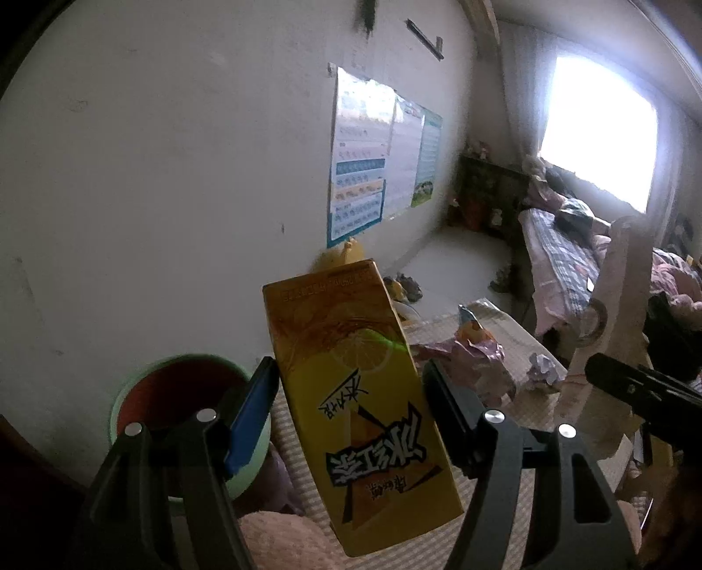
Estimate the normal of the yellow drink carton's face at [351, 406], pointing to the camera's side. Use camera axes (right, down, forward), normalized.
[0.01, -0.48, -0.88]
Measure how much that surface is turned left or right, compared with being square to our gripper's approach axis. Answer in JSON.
{"direction": "none", "degrees": 0}
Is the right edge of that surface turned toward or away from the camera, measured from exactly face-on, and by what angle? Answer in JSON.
{"direction": "away", "degrees": 1}
